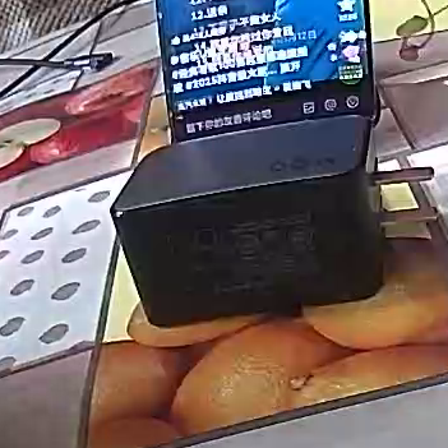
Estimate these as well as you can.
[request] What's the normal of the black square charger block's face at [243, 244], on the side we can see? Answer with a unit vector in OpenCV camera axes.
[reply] [-0.19, 0.44, -0.88]
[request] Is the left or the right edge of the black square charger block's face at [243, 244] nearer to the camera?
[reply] Right
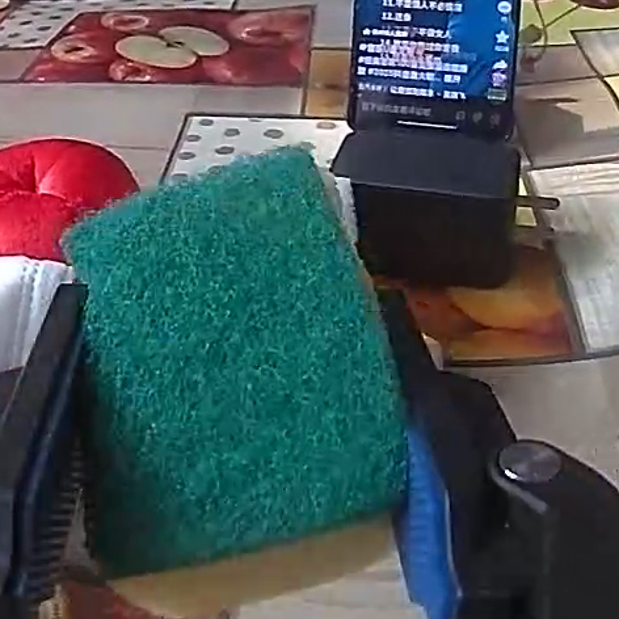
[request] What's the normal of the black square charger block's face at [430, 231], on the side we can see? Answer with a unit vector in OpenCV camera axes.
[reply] [-0.23, 0.56, -0.80]
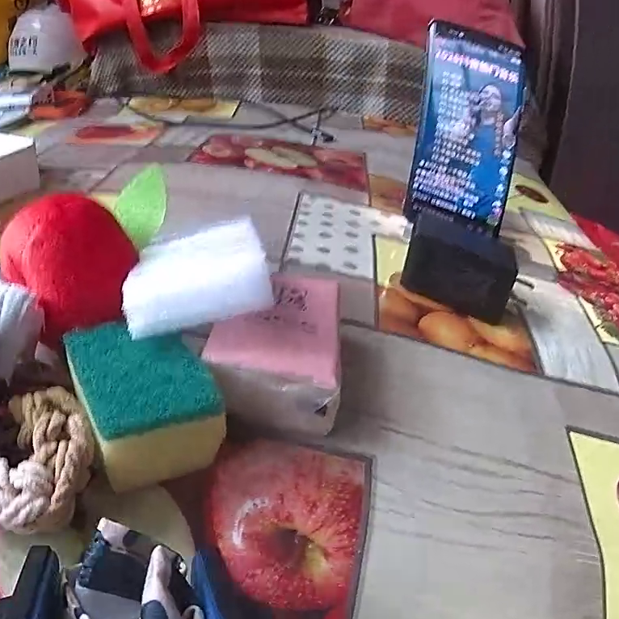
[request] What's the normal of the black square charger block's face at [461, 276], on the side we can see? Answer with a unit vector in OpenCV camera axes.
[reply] [-0.29, 0.43, -0.85]
